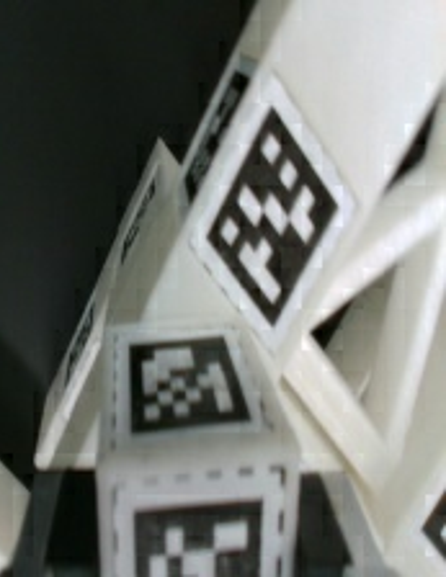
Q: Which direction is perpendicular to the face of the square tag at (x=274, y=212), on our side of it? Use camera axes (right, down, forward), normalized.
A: x=0.17, y=0.28, z=-0.94
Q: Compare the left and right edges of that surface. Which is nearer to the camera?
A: left
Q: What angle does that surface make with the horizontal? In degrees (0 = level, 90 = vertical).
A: 4 deg
